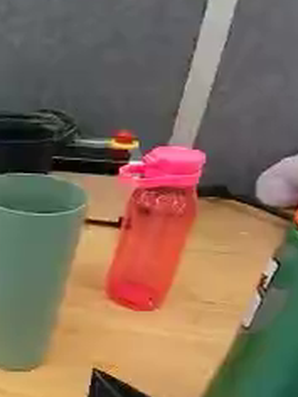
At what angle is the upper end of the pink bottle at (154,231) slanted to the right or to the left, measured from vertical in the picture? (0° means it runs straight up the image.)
Right by 15 degrees.
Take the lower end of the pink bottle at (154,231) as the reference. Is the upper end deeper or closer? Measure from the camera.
Closer.
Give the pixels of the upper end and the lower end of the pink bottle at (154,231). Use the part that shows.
(175,146) and (133,308)
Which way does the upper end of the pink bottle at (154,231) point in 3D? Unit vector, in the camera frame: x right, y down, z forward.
x=0.16, y=-0.93, z=-0.32
